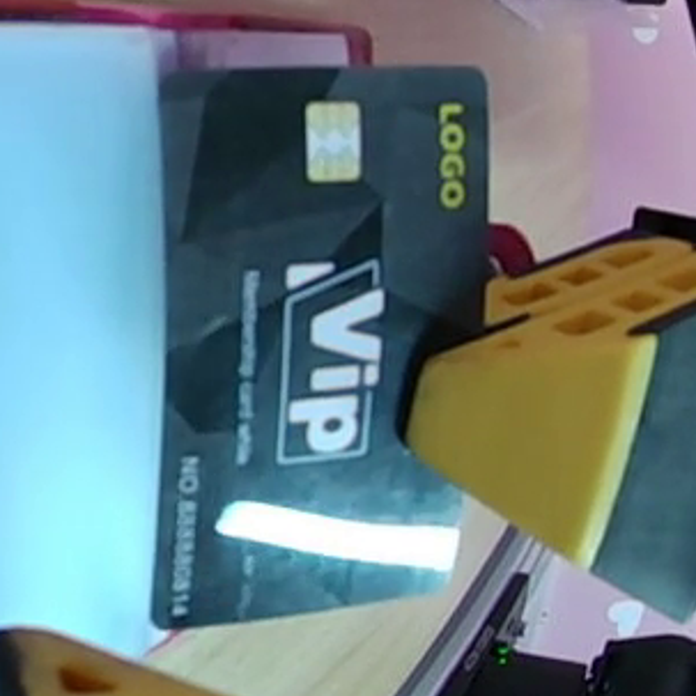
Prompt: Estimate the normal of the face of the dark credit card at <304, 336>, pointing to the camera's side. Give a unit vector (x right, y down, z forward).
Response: (0.36, 0.25, -0.90)

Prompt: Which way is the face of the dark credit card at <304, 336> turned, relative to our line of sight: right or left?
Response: Right

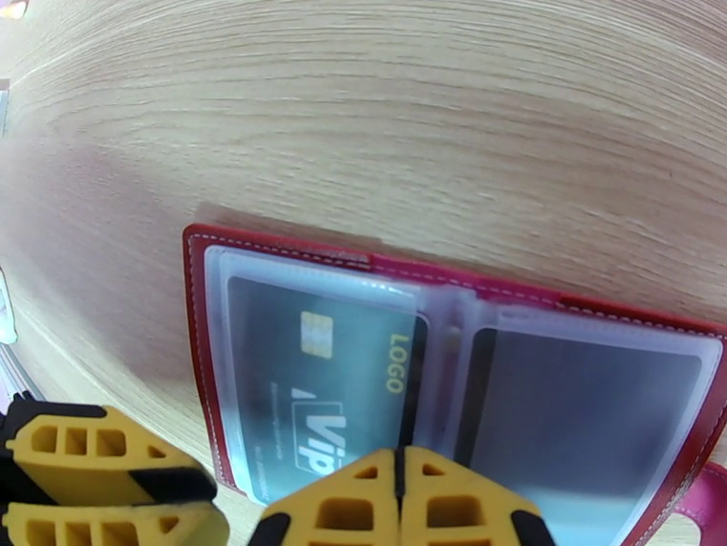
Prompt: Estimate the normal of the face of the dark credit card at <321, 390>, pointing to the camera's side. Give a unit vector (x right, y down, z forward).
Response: (-0.36, 0.25, -0.90)

